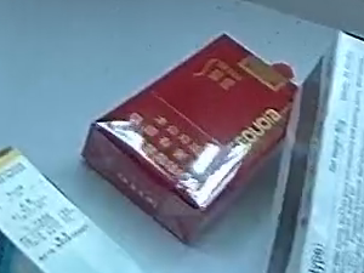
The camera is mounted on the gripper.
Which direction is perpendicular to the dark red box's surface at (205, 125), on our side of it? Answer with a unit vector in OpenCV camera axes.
[0.25, -0.63, -0.73]
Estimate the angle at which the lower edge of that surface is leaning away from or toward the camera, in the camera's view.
42 deg toward
